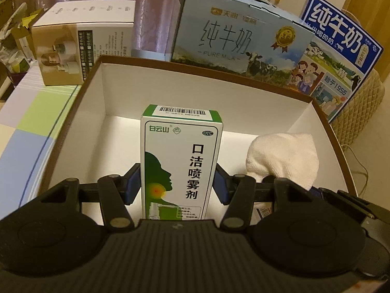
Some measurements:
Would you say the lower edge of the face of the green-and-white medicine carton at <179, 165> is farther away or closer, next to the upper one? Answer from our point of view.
farther away
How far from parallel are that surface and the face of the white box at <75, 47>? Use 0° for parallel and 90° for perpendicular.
39 degrees
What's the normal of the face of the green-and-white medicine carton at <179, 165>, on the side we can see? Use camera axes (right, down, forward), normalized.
x=0.07, y=0.37, z=-0.93
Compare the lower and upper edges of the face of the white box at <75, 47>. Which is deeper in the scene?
the lower edge
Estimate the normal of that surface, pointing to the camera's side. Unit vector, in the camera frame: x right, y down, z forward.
x=0.21, y=0.85, z=-0.48
